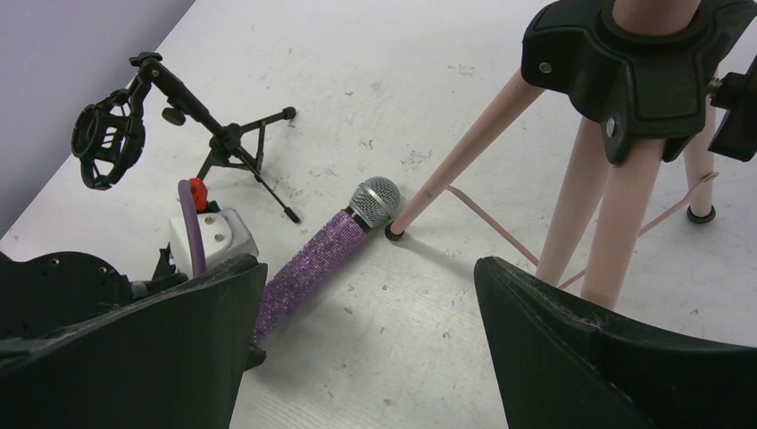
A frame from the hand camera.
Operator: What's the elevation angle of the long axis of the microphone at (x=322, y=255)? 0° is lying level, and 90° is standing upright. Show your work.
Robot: Ends: upper (x=393, y=183); lower (x=245, y=333)
Axis, lower to upper (right, down, forward): x=0.70, y=-0.71, z=0.04
Up: x=-0.26, y=-0.42, z=-0.87
Result: 5 deg.
